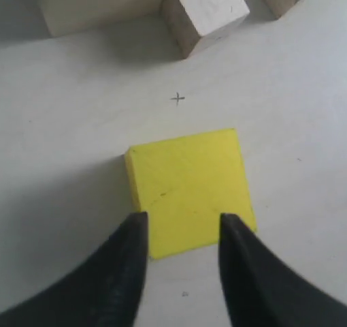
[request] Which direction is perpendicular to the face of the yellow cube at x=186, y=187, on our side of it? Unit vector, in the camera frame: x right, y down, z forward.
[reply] (0.19, -0.06, -0.98)
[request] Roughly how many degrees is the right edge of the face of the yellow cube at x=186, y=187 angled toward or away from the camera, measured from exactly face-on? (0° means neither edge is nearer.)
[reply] 14° away
